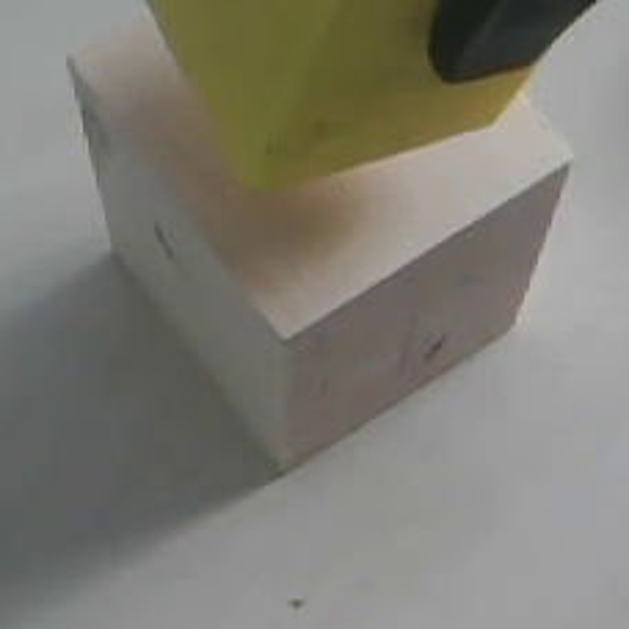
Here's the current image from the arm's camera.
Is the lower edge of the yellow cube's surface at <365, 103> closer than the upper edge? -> No
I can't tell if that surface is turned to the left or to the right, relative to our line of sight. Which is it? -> Right
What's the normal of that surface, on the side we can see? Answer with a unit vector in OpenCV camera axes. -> x=0.45, y=0.83, z=-0.33
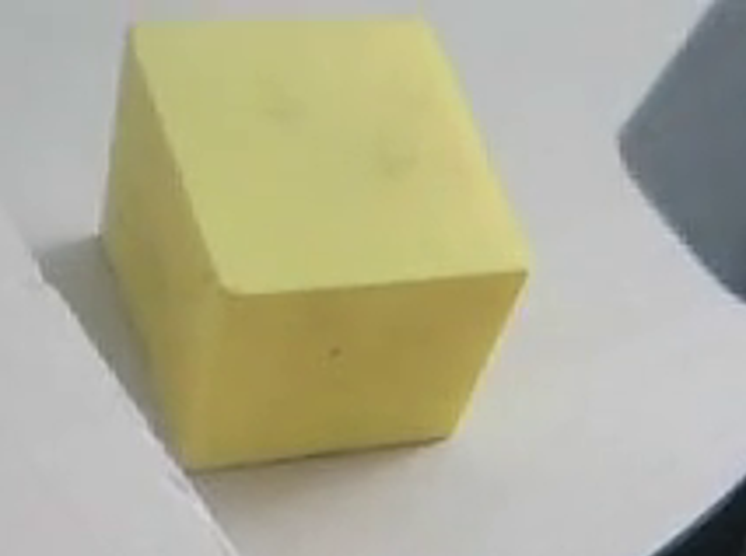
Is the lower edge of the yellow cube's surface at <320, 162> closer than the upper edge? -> Yes
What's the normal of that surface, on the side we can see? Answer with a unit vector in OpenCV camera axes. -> x=0.22, y=-0.60, z=-0.77
